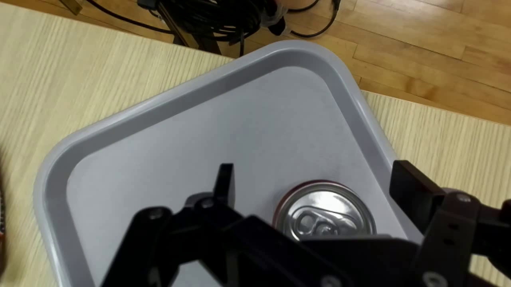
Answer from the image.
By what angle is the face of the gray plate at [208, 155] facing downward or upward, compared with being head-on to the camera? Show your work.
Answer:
Normal (right, down, forward): [-0.03, -0.17, -0.99]
Result: up by 8 deg
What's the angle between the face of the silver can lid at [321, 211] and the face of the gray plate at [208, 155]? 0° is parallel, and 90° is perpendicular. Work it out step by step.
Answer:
Normal (right, down, forward): [-0.10, -0.23, -0.97]
Other normal: [-0.03, -0.17, -0.99]
Result: 5 deg
